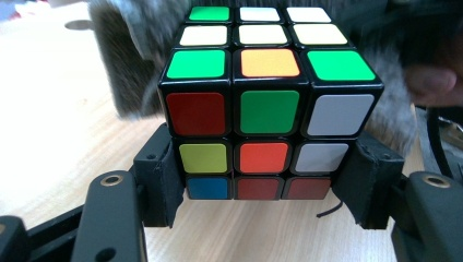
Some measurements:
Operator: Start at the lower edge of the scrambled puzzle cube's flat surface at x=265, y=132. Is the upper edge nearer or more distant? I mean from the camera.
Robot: Nearer.
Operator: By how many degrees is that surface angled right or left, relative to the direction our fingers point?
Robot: Left by 1°.
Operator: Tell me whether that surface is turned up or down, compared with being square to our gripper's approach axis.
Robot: Down.
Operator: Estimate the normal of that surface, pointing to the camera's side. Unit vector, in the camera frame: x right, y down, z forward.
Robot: [-0.02, 0.66, -0.75]
